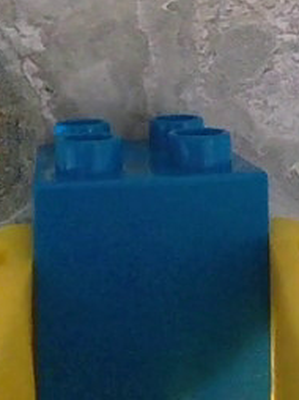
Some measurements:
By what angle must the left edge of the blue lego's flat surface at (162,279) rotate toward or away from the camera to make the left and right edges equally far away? turn it 9° away from the camera
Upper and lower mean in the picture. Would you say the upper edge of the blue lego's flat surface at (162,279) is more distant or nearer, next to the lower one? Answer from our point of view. nearer
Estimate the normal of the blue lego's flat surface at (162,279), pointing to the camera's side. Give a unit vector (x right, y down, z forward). (0.13, 0.28, -0.95)
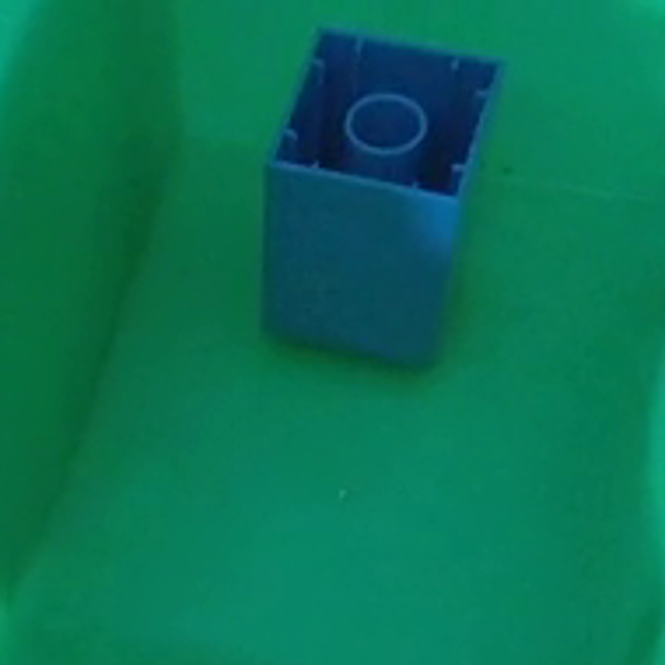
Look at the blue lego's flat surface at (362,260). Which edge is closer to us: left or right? the right edge
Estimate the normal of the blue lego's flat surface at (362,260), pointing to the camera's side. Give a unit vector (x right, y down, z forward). (-0.22, 0.75, -0.62)
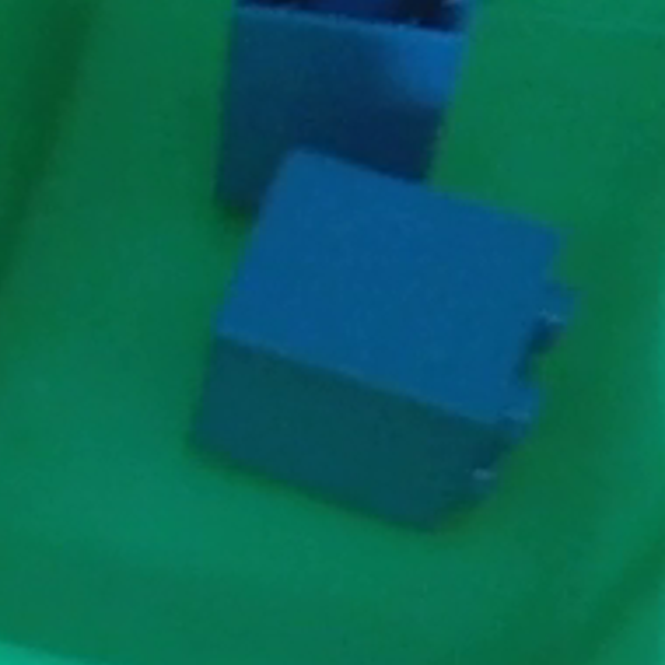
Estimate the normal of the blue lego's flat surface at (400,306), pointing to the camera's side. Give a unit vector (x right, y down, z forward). (0.15, -0.52, -0.84)
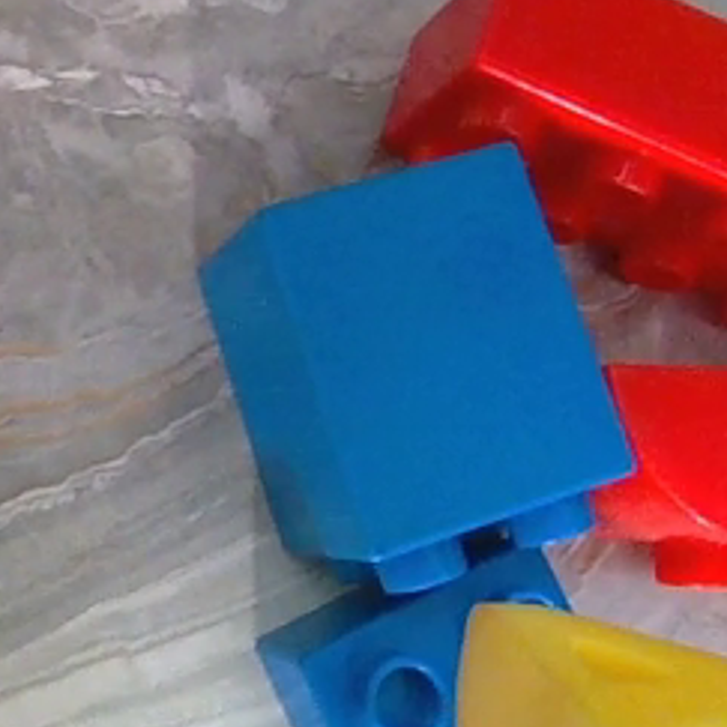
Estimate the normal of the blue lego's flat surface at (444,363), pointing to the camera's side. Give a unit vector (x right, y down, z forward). (0.32, -0.13, -0.94)
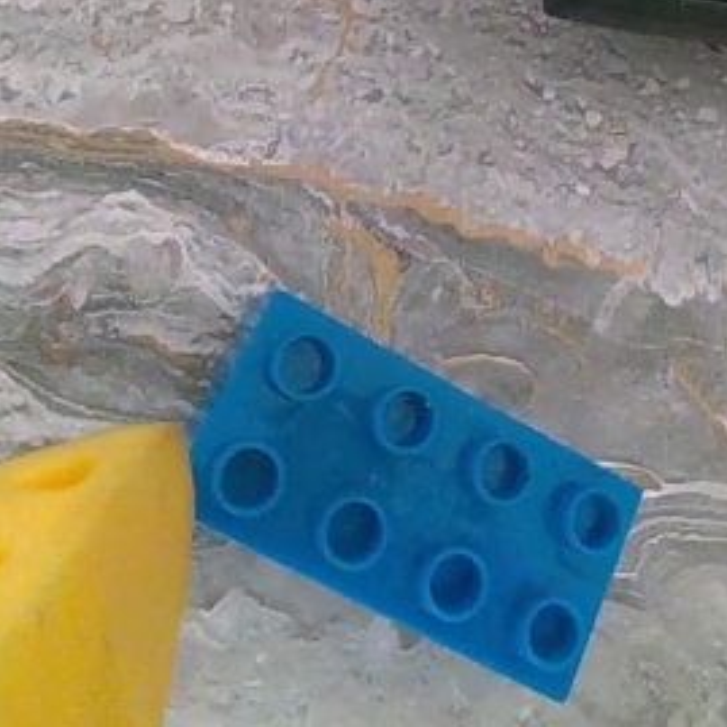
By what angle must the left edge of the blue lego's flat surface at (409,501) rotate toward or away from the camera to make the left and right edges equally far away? turn it 17° away from the camera
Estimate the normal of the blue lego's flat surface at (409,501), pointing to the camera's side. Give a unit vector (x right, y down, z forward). (0.24, -0.03, -0.97)
